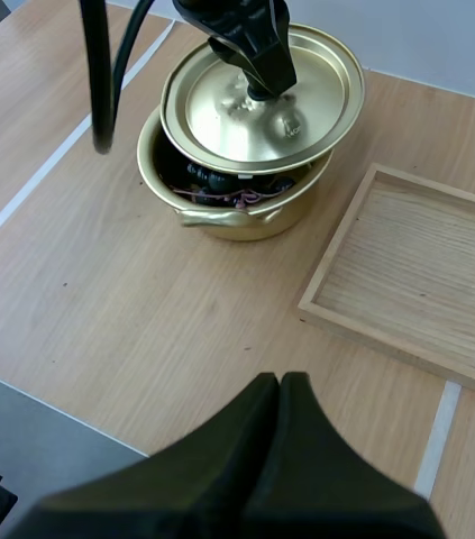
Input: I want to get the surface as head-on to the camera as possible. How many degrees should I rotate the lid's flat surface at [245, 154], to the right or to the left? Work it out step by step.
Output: Normal (right, down, forward): x=-0.23, y=-0.42, z=-0.88
Result: Turn it 15° to the right.
